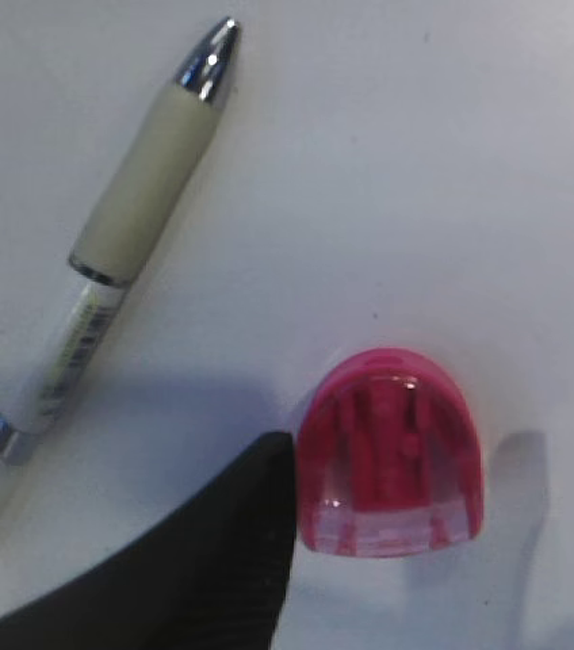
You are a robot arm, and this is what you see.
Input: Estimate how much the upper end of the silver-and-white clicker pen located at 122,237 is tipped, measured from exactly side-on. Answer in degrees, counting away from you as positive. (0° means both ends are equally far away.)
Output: -13
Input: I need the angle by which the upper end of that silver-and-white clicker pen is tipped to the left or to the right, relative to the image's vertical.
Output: to the right by 27°
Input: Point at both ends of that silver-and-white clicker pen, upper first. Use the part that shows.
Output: 232,19 and 2,473
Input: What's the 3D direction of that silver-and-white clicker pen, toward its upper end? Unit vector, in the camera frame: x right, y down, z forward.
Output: (0.45, -0.87, -0.21)
